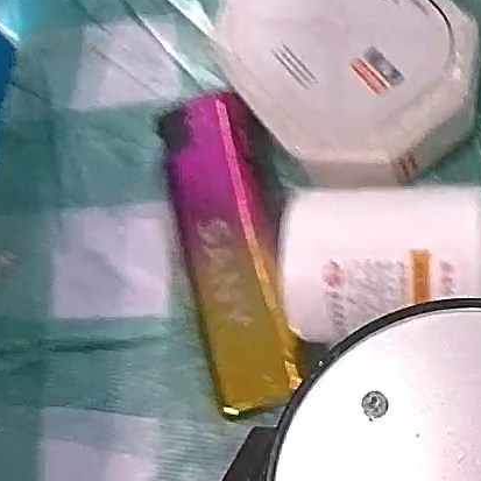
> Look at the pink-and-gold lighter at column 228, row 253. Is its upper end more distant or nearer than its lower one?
more distant
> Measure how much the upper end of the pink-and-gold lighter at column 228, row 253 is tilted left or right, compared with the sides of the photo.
left by 13°
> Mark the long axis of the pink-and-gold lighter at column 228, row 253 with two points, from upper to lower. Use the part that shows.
column 196, row 96 and column 268, row 408
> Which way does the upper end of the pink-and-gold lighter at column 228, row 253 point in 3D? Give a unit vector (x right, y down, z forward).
x=-0.22, y=-0.91, z=0.35
